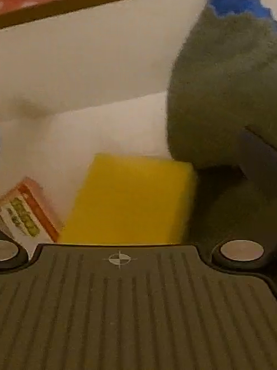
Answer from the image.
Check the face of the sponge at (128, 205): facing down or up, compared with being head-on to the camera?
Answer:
up
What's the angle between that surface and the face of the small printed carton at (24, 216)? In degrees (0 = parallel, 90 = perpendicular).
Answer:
13 degrees
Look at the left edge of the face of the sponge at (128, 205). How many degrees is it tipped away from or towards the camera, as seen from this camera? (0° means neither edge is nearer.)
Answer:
away by 21 degrees
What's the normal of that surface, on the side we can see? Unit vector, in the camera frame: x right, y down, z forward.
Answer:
(-0.31, -0.39, -0.87)
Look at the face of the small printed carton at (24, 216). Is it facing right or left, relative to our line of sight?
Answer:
left
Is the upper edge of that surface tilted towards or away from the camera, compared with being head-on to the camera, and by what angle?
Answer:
away by 14 degrees
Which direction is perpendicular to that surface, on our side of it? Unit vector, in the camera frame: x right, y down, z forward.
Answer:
(-0.13, -0.29, -0.95)
